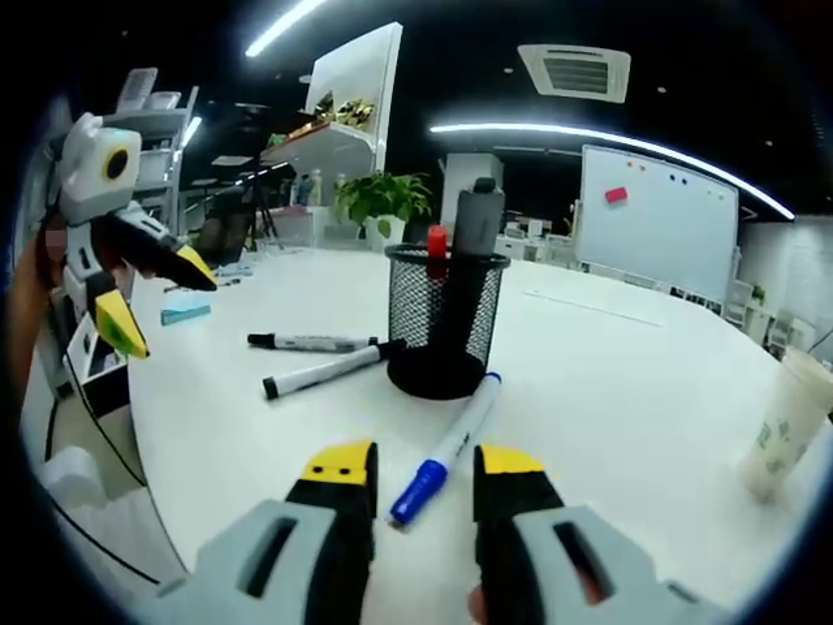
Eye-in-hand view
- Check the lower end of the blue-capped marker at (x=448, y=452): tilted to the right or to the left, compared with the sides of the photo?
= left
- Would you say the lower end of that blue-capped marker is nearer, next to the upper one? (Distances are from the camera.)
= yes
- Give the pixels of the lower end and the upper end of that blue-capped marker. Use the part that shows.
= (x=393, y=523) and (x=498, y=374)
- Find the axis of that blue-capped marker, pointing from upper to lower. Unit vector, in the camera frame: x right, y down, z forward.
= [-0.52, 0.25, -0.82]
